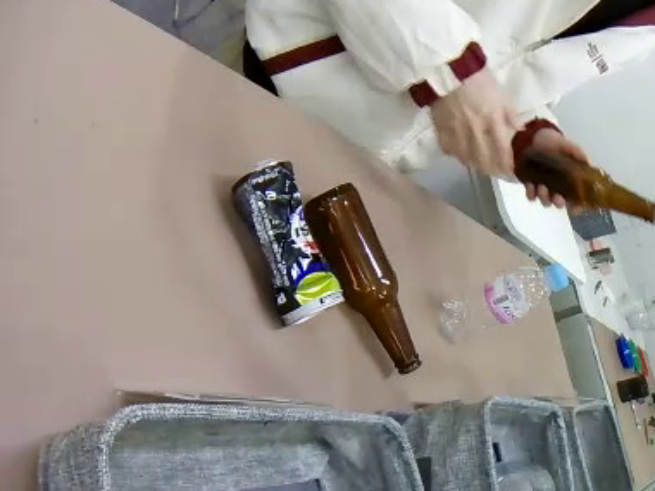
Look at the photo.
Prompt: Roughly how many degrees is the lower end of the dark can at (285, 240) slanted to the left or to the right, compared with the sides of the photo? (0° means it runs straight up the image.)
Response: 22 degrees right

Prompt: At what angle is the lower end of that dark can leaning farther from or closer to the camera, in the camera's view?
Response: 5 degrees closer

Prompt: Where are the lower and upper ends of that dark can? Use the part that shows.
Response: (316, 313) and (255, 166)

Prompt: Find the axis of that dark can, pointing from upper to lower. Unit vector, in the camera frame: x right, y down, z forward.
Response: (0.40, 0.92, -0.06)

